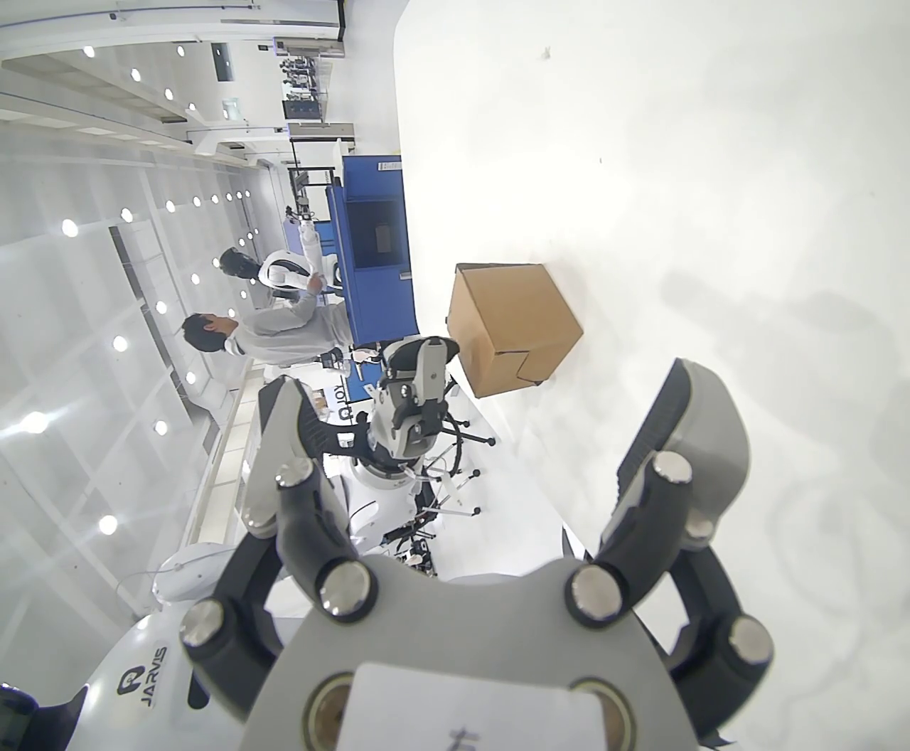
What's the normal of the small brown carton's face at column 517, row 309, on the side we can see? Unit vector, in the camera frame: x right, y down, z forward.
(0.18, -0.40, -0.90)

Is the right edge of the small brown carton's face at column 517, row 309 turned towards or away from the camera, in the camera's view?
away

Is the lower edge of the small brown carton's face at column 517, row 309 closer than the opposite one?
yes

